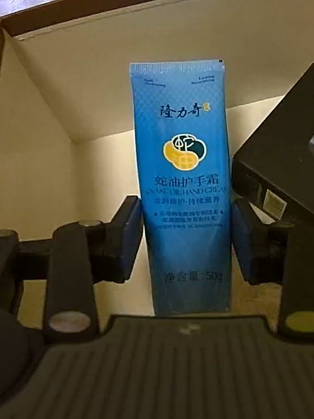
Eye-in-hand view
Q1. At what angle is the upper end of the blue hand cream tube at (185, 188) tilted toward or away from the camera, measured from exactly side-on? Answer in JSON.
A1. {"direction": "away", "degrees": 4}

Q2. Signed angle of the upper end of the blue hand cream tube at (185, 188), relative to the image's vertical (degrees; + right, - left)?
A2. -4

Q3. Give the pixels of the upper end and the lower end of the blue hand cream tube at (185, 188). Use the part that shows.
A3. (177, 61) and (193, 314)

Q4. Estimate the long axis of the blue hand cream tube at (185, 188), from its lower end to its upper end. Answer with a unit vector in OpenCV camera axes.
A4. [-0.05, -1.00, 0.01]

